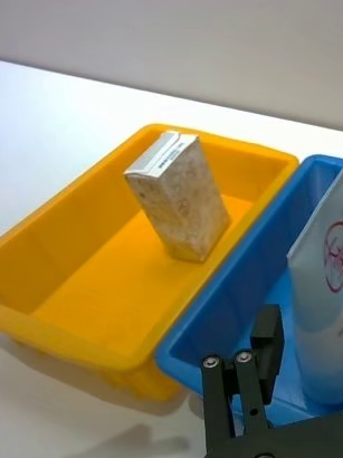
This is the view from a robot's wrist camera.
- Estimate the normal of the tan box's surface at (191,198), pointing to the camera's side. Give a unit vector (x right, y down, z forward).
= [0.76, 0.22, -0.61]
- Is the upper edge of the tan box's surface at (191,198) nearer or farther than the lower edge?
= Nearer.
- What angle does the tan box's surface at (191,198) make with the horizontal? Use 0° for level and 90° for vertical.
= 89 deg.
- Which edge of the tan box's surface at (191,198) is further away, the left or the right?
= Right.
